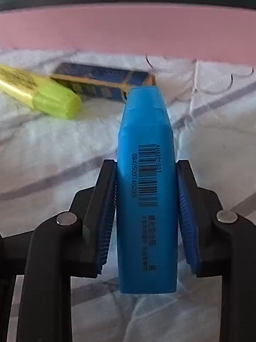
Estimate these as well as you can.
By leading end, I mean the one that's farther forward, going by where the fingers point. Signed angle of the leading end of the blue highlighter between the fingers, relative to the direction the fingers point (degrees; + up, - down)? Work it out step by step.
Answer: Ends: upper 141,86; lower 151,293
Axis, lower to upper (right, down, forward): (-0.01, -0.94, 0.33)
Fingers: (0.05, -0.49, 0.87)
Result: 41
